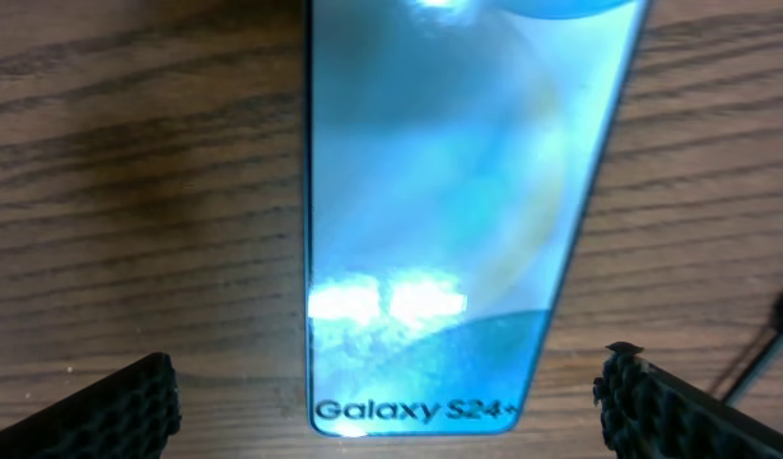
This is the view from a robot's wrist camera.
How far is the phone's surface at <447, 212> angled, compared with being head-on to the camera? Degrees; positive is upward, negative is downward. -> -23
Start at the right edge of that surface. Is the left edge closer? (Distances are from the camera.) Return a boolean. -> True
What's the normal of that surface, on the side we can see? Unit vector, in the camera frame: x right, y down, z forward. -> (0.09, 0.42, -0.90)
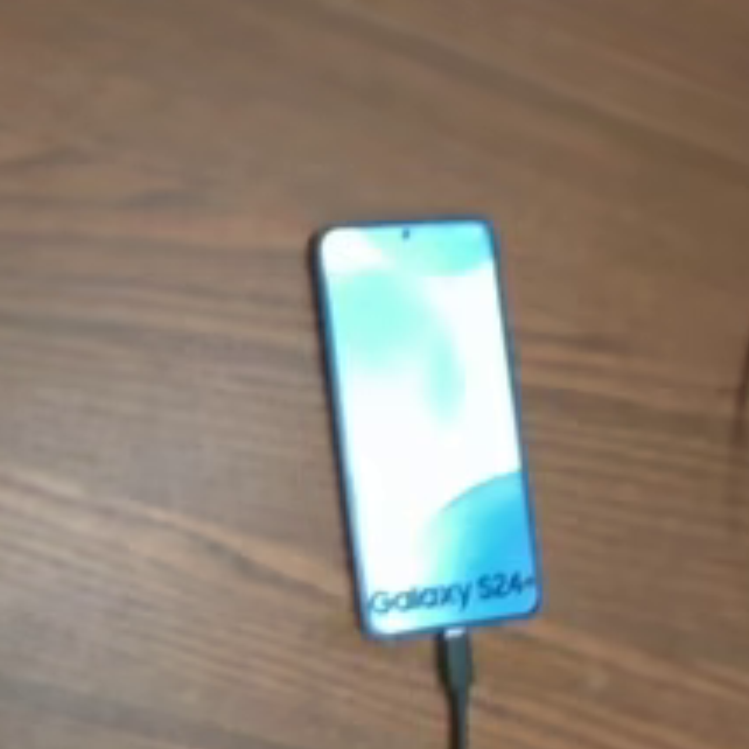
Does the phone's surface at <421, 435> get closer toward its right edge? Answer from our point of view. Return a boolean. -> False
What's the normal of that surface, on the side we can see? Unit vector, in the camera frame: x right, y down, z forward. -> (0.41, -0.18, -0.89)
